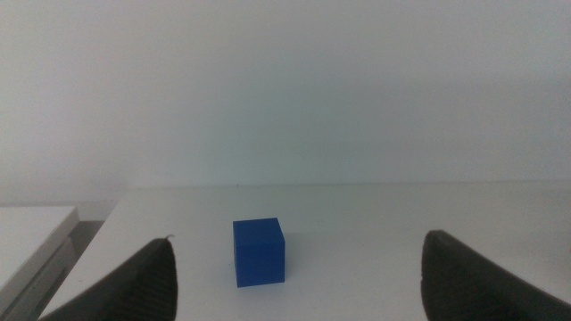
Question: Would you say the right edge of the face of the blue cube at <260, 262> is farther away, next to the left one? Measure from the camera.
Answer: yes

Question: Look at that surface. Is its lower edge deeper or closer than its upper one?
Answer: deeper

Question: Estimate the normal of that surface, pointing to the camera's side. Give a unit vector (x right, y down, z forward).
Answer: [0.21, 0.44, -0.87]

